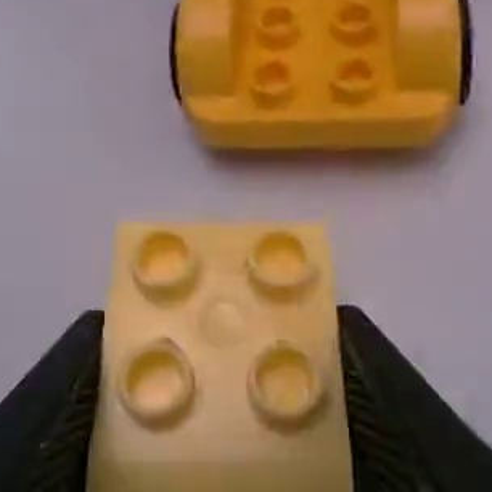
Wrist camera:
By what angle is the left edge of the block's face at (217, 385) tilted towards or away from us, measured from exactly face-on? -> 2 degrees away from us
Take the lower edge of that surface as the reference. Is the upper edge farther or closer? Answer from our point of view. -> farther
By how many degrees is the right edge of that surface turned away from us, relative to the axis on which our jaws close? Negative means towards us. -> -1
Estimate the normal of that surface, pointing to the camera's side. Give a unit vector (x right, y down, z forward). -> x=0.00, y=-0.38, z=-0.93
